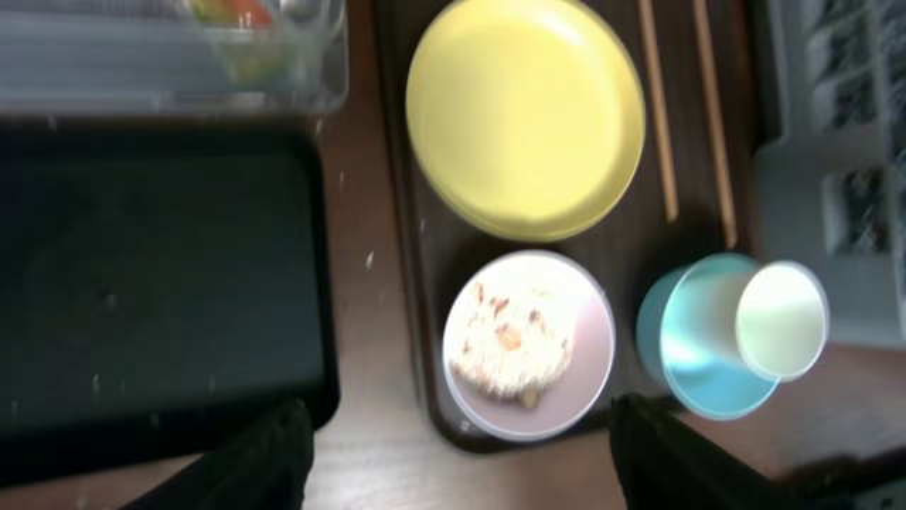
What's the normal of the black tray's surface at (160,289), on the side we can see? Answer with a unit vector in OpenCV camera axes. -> (0.24, -0.02, -0.97)
